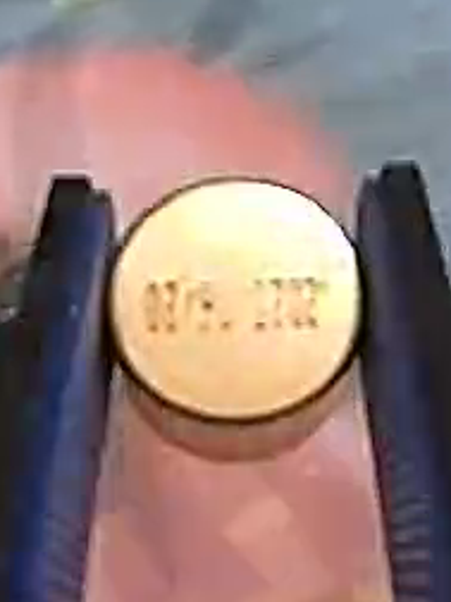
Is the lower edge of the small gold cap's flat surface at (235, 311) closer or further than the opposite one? closer
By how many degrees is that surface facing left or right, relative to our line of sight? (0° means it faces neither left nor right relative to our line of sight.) 0°
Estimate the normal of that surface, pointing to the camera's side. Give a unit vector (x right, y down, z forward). (-0.01, -0.35, -0.94)
